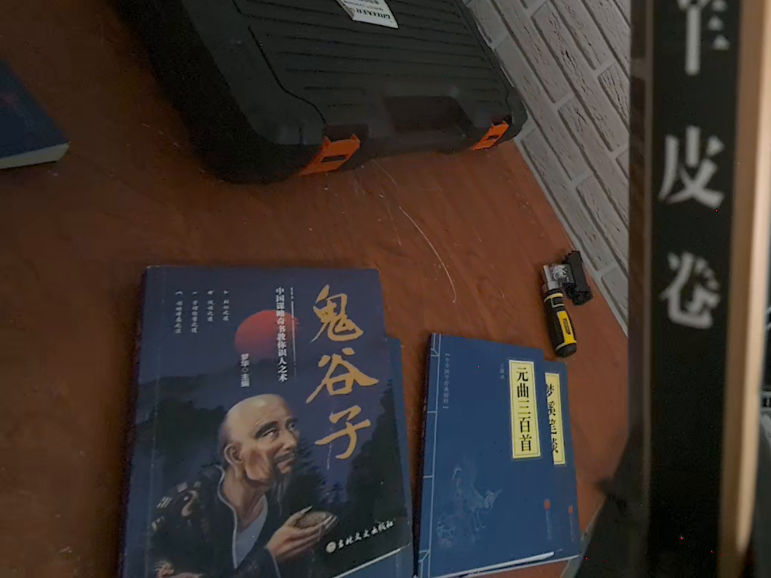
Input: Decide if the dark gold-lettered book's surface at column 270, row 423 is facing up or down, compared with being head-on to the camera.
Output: up
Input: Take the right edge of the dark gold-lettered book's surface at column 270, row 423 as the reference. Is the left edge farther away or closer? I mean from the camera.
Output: closer
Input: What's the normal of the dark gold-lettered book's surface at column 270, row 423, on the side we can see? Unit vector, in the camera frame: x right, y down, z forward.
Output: [0.47, -0.40, -0.79]
